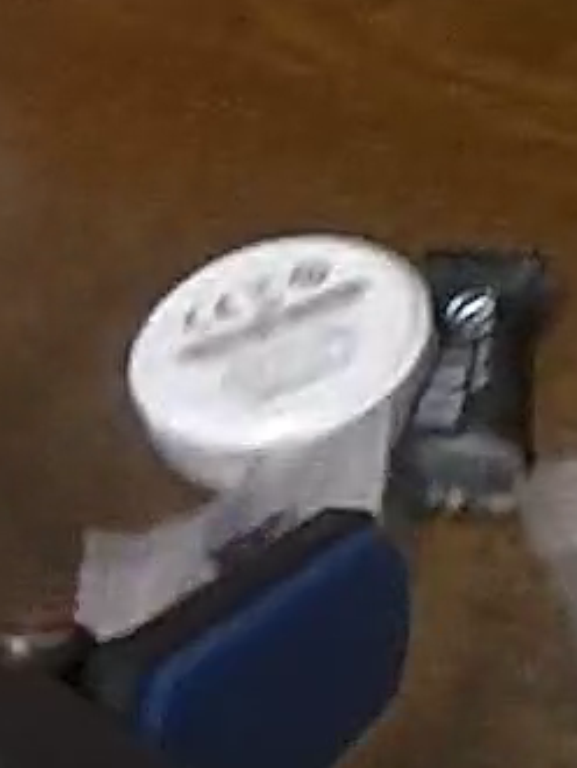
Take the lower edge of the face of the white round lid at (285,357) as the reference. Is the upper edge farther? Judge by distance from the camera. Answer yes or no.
Yes
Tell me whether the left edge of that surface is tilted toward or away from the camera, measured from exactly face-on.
Away
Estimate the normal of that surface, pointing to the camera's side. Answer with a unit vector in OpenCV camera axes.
(-0.28, -0.72, -0.64)
